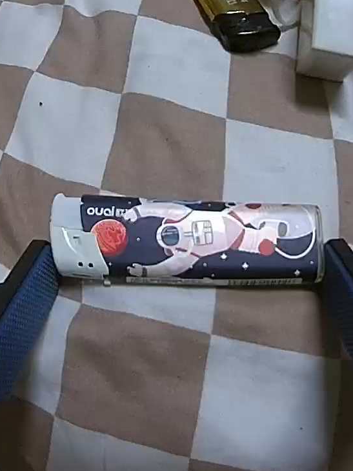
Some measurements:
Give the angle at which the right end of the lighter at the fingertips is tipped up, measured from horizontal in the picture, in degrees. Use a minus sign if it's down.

-4

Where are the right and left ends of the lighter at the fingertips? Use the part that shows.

(324, 251) and (49, 231)

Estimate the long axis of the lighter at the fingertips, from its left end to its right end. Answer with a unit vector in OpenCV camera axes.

[1.00, 0.08, -0.01]

